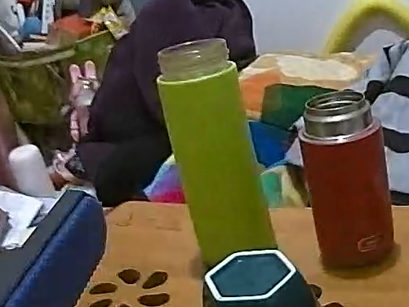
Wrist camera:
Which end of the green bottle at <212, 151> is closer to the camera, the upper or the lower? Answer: upper
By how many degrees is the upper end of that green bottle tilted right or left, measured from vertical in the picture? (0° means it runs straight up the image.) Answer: 13 degrees left
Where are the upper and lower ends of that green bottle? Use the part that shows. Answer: <189, 42> and <240, 260>
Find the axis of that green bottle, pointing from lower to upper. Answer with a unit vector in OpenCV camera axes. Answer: (-0.22, -0.92, -0.32)
